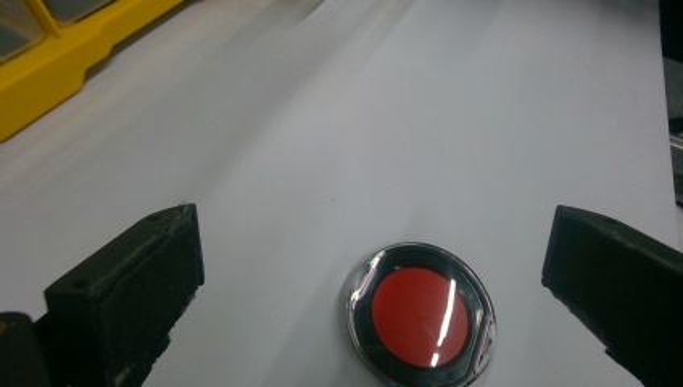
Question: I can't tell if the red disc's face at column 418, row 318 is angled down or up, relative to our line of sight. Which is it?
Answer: up

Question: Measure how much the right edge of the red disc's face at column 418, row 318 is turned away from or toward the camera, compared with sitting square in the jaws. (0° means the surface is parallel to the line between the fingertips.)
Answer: away from the camera by 6°

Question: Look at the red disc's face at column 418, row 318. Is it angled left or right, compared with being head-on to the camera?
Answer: right

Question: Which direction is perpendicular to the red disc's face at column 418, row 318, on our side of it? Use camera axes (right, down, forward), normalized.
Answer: (0.10, -0.55, -0.83)

